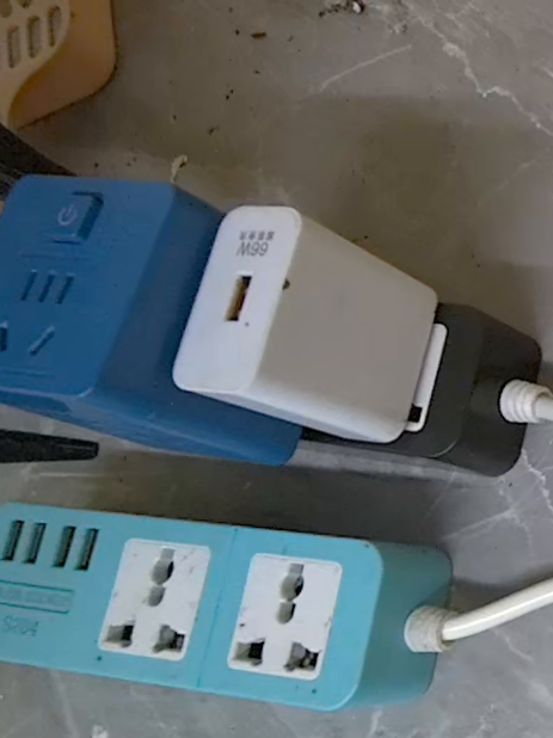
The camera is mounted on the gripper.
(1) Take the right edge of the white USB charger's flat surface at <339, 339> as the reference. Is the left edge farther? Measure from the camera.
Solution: No.
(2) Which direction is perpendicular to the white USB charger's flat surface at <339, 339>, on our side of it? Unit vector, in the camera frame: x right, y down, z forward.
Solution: (0.60, 0.06, -0.80)
